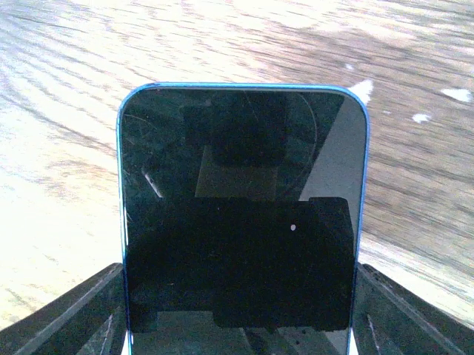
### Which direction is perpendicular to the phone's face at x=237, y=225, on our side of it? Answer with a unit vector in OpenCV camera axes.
x=0.02, y=0.07, z=-1.00

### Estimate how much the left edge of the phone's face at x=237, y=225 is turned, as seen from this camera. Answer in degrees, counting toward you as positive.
1

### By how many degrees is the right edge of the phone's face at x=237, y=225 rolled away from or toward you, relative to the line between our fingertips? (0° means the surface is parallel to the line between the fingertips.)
away by 1°

